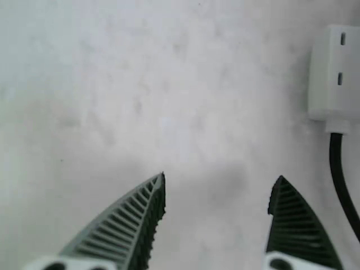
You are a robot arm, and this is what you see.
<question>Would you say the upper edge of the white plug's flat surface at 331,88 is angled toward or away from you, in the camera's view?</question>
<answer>Away from me.</answer>
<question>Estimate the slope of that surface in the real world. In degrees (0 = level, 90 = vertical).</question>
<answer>6 degrees.</answer>
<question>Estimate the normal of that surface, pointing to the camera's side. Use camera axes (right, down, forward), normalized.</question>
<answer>[-0.20, -0.10, -0.98]</answer>
